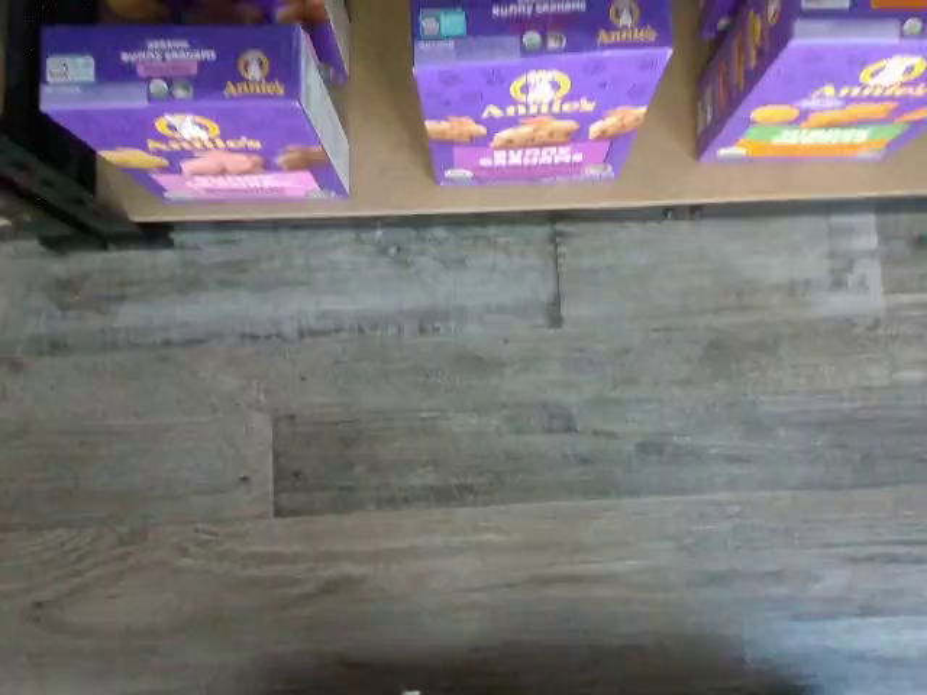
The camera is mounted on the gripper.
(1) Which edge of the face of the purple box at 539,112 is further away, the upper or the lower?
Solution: lower
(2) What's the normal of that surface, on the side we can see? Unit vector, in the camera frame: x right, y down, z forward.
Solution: x=0.05, y=0.99, z=-0.15
